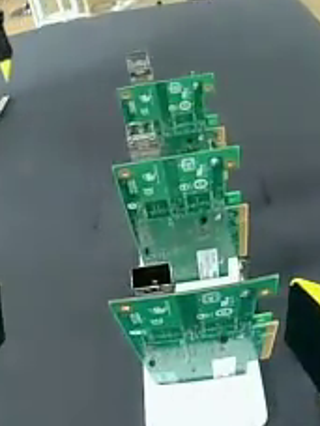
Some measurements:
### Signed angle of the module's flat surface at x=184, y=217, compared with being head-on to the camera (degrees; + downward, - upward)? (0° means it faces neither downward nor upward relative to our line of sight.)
49

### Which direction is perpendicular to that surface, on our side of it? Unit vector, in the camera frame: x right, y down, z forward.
[0.05, 0.75, -0.66]

